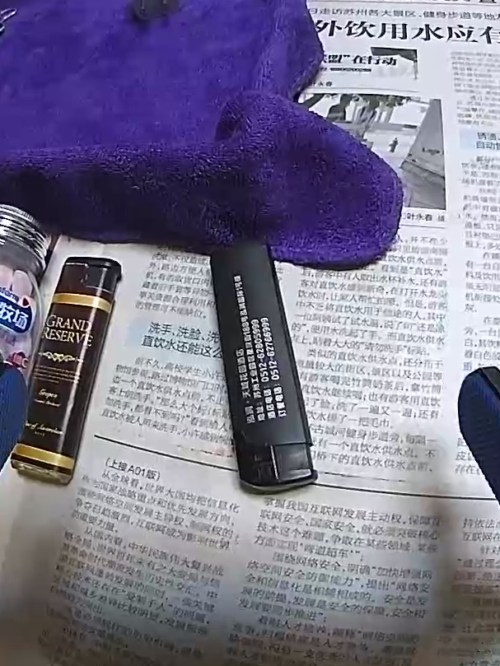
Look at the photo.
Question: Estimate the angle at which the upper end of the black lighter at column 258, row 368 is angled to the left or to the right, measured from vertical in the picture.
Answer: 8° left

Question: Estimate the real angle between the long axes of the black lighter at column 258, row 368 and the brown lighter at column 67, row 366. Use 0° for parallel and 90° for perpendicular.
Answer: 14°

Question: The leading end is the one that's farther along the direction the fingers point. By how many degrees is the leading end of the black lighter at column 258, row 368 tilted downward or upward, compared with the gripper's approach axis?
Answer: 40° up

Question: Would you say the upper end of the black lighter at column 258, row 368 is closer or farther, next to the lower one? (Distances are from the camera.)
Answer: farther

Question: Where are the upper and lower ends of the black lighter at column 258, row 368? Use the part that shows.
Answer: column 240, row 244 and column 276, row 492

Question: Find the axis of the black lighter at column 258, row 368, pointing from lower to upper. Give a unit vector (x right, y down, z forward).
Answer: x=-0.13, y=-0.91, z=0.39

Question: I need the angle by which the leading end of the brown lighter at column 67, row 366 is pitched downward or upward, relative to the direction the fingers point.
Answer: 42° up

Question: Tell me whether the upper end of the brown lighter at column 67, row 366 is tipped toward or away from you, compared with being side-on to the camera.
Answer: away

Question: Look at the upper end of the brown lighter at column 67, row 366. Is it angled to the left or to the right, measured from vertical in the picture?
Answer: right

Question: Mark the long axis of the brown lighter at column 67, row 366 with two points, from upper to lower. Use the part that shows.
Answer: column 97, row 255 and column 42, row 479

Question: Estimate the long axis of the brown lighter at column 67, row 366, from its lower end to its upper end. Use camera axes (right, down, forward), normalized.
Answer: x=0.11, y=-0.93, z=0.35

